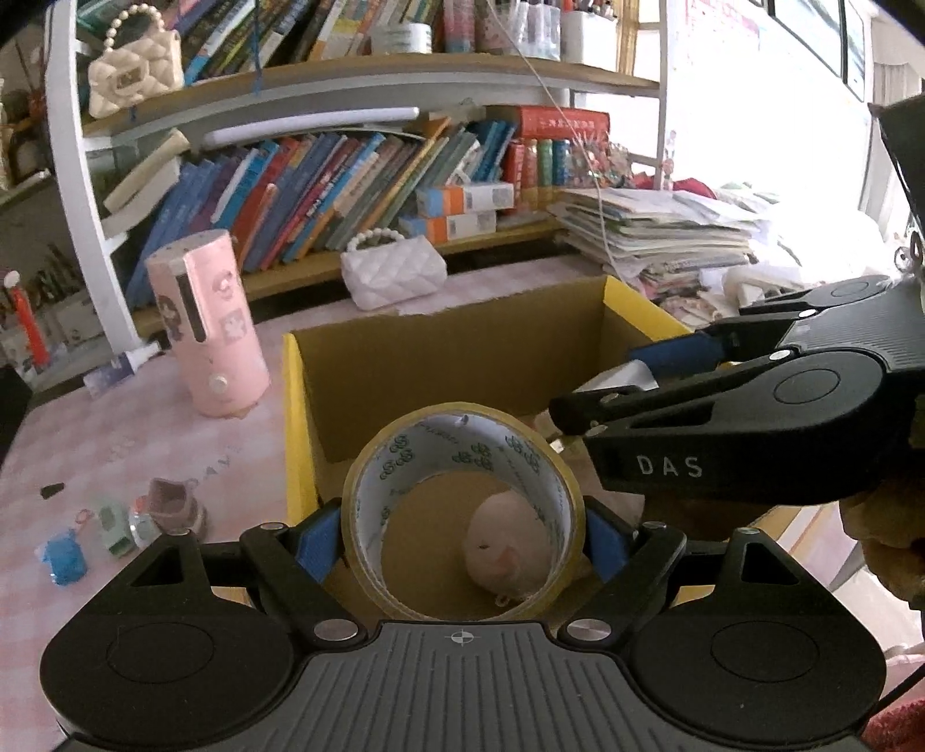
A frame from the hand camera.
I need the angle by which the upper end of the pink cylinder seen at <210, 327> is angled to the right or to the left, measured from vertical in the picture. Left by 18°
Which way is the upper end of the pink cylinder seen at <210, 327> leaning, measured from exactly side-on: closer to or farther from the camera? Closer
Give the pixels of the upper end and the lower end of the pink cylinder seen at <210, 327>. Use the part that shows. <184, 237> and <242, 415>
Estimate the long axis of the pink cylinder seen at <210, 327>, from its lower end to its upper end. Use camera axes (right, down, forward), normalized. x=-0.02, y=-0.82, z=-0.57
